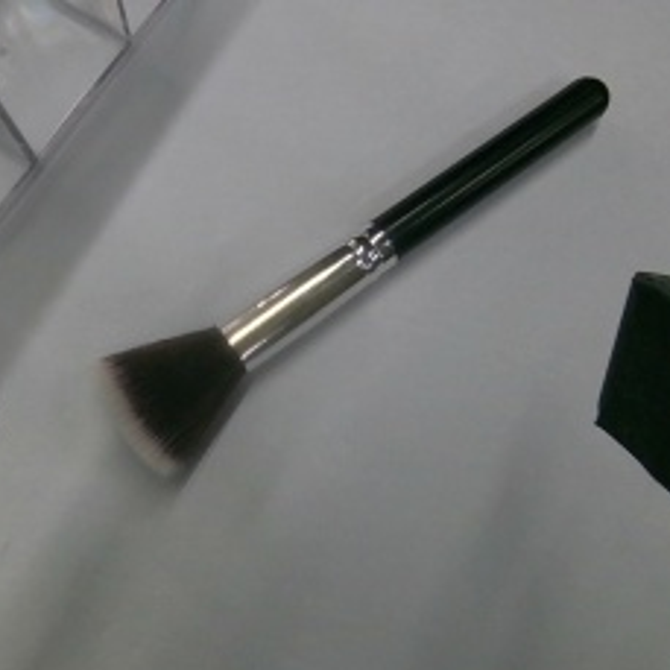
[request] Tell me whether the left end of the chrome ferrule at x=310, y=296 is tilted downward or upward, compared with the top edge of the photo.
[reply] Down
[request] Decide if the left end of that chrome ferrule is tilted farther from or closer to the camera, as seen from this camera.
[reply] Closer
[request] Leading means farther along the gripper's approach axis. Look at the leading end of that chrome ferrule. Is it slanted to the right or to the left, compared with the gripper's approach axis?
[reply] Right
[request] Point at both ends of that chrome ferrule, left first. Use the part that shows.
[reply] x=234, y=350 and x=388, y=239
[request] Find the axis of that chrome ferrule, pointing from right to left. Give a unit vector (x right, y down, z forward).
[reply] [-0.78, 0.58, -0.25]
